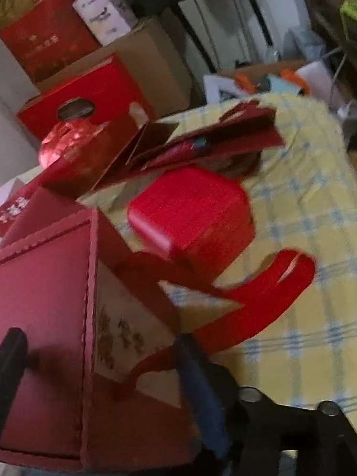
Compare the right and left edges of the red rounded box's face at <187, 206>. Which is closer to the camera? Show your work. Normal (right, down, forward): (-0.33, -0.57, -0.76)
Result: the right edge
